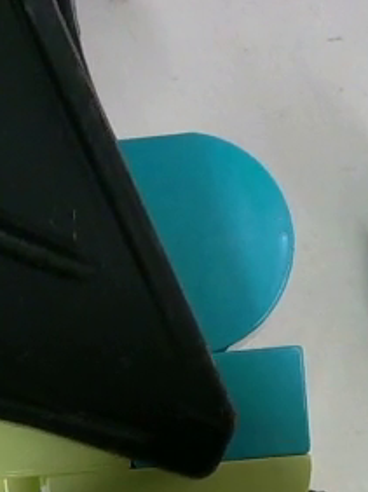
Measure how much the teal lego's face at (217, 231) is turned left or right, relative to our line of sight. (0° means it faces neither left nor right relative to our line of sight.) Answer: 0°
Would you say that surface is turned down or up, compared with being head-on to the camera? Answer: up
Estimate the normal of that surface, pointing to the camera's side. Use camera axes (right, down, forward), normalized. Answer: x=-0.05, y=-0.25, z=-0.97
